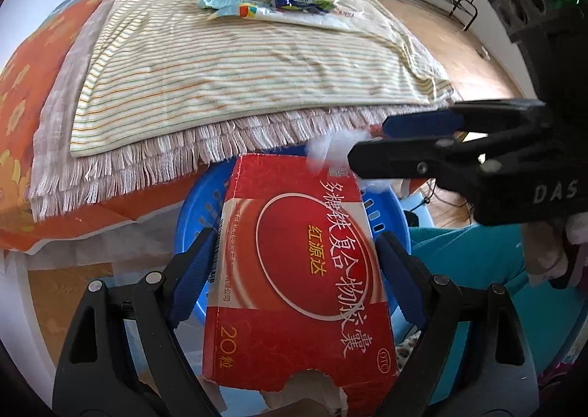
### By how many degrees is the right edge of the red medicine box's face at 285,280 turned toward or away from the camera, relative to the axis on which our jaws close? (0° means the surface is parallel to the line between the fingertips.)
4° away

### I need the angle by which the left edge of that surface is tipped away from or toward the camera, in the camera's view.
3° toward

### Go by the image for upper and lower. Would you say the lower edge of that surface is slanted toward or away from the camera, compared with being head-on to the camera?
Toward

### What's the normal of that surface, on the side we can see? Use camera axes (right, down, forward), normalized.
[0.08, -0.58, -0.81]

